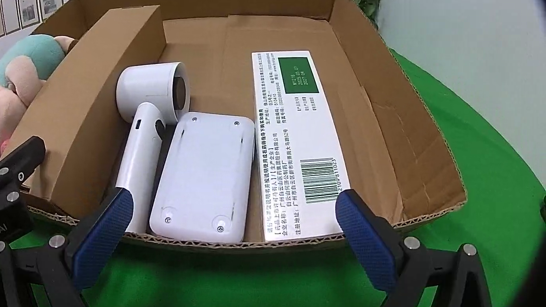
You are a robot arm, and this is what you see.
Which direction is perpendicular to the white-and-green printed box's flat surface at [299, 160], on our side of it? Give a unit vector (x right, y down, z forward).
[0.04, -0.53, -0.85]

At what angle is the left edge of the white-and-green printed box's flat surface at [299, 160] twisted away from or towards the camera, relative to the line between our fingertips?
5° away from the camera

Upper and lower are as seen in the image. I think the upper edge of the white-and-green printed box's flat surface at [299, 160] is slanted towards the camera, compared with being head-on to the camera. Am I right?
No

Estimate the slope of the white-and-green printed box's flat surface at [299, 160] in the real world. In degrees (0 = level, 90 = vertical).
15°

